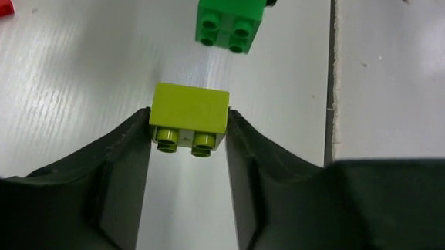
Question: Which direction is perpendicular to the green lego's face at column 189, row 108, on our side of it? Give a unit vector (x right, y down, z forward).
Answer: [0.13, -0.21, -0.97]

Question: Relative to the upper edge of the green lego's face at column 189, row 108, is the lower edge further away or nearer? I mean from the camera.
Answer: nearer

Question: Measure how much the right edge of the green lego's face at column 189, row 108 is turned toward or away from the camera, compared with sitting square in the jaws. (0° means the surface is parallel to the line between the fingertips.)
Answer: 4° away

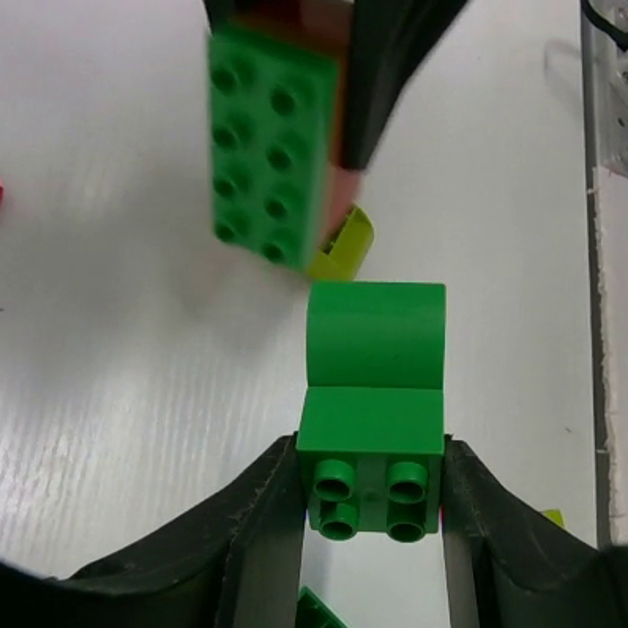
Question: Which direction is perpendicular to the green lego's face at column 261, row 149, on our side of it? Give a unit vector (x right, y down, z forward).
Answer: [-0.34, 0.64, -0.69]

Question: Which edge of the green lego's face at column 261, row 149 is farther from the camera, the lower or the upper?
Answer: lower

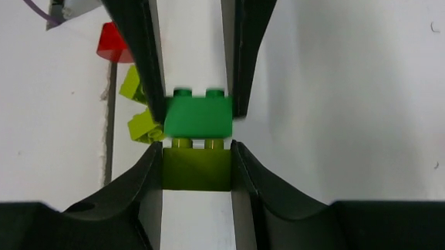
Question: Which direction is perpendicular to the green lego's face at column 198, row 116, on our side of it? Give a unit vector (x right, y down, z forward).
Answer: [0.04, -0.13, -0.99]

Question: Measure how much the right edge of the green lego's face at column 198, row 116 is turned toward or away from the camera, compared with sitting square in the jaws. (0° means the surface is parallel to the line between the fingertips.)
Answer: 1° toward

